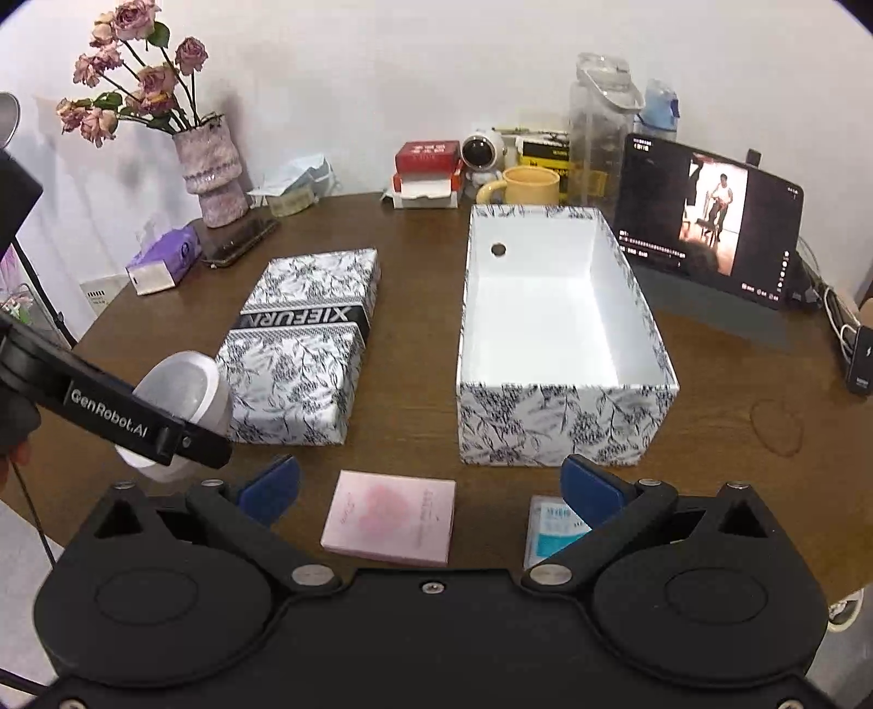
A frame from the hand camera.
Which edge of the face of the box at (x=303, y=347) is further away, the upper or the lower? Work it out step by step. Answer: Normal (right, down, forward): [-0.08, -0.71, -0.70]
Result: upper
